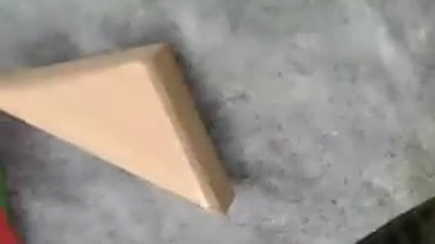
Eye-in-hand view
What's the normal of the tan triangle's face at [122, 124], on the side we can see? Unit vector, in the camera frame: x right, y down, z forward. (-0.34, 0.46, -0.82)
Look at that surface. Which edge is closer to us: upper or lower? upper
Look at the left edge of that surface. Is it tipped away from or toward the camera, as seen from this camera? away
